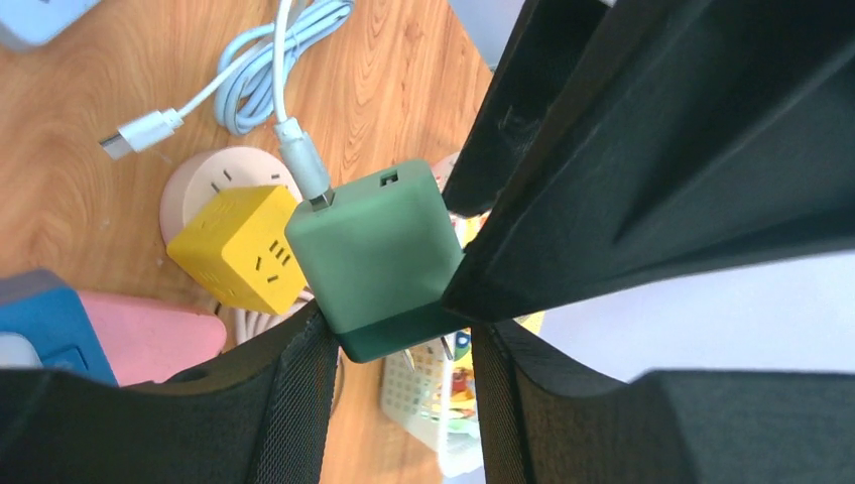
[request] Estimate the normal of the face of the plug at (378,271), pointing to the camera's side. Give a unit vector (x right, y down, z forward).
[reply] [0.05, 0.40, -0.92]
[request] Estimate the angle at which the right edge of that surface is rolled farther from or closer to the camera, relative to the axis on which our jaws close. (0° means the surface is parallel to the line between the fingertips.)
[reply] Farther by 3°
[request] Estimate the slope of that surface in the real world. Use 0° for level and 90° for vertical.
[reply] 58°
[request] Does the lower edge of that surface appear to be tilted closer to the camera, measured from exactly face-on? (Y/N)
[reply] N
